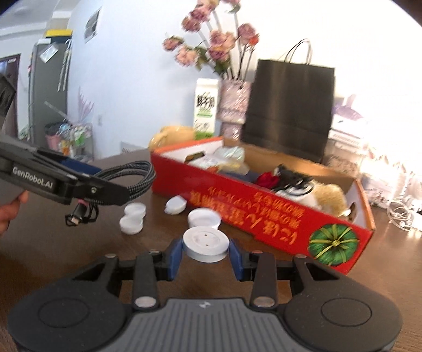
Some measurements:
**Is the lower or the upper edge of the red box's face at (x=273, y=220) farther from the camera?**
lower

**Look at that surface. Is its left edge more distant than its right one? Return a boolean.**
true

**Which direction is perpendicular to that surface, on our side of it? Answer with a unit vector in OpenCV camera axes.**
[-0.55, 0.29, -0.78]

